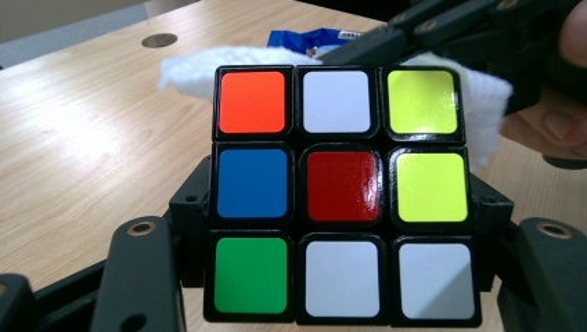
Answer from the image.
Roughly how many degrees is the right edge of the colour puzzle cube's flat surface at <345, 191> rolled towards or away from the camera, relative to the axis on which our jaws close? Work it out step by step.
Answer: Normal (right, down, forward): (-0.06, -0.13, -0.99)
Line between the fingertips: (1.00, 0.00, 0.00)
Result: 4° towards the camera.
